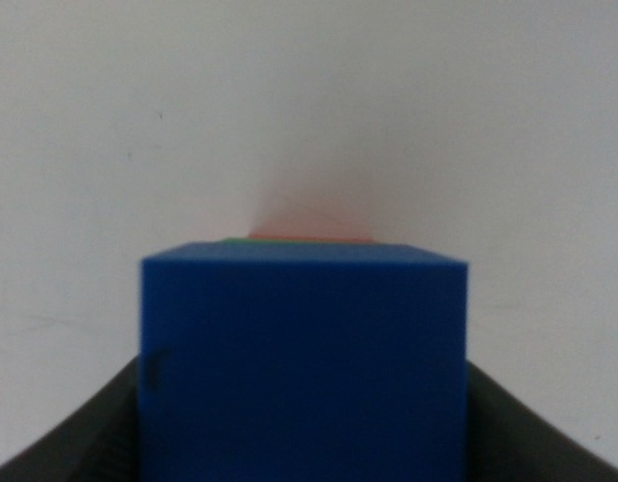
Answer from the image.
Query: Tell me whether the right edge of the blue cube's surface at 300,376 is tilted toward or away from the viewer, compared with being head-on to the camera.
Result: Away
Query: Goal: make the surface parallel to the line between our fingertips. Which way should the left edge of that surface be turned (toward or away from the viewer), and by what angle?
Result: Turn it away from the viewer by 5°
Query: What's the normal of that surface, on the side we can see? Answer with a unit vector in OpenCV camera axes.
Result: x=0.15, y=-0.08, z=-0.98
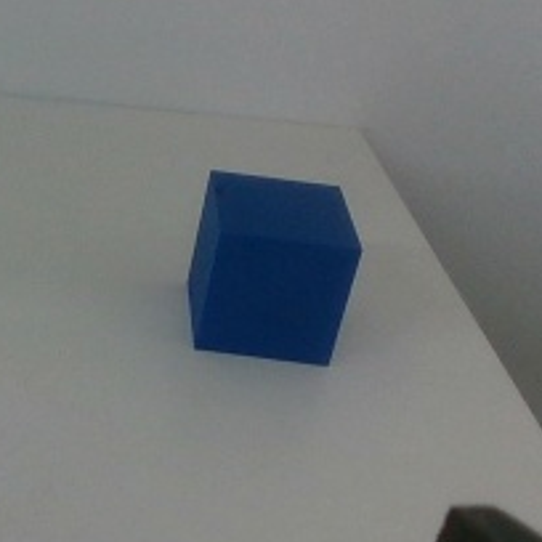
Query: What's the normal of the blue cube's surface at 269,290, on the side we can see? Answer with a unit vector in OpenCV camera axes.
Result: x=0.10, y=0.56, z=-0.82
